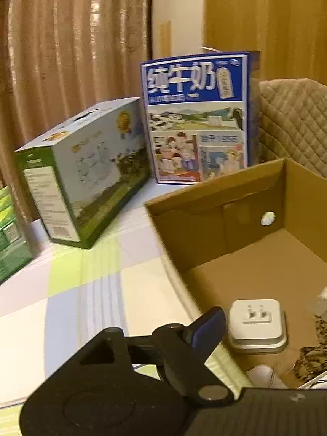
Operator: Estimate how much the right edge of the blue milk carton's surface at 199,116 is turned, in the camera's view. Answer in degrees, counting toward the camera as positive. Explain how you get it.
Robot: Normal (right, down, forward): (-0.43, 0.57, -0.70)
Result: 23
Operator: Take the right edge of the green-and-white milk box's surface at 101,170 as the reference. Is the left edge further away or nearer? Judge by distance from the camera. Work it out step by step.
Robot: Normal (right, down, forward): (0.88, 0.07, -0.47)
Result: Nearer.
